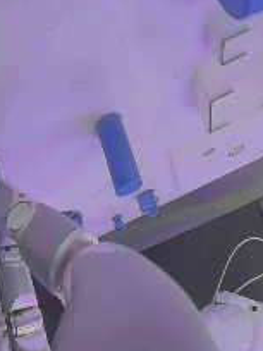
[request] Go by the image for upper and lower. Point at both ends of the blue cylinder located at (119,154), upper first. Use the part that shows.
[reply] (105,115) and (132,193)
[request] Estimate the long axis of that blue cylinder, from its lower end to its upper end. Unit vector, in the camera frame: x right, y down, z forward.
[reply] [-0.34, -0.82, 0.45]
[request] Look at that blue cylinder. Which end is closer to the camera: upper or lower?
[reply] the lower end
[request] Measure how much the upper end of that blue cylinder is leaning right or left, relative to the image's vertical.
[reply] 19 degrees left
